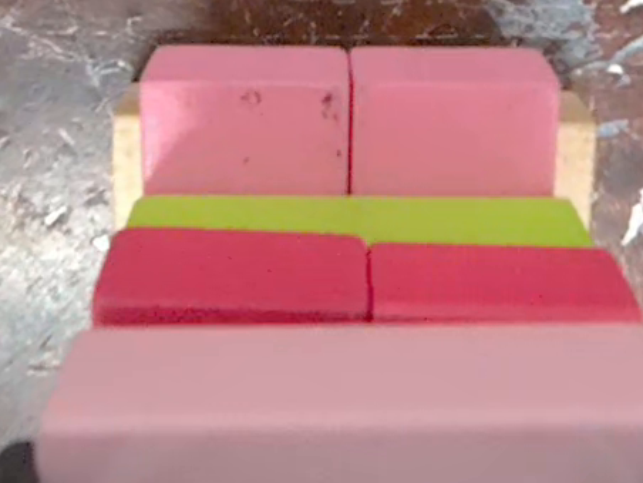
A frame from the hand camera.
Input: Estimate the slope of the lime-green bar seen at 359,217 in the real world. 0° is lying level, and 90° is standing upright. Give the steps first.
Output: Ends: left 129,208; right 590,226
Axis, right to left (right, down, forward): [-1.00, -0.04, 0.07]
Up: [0.00, 0.47, -0.88]
Result: 5°
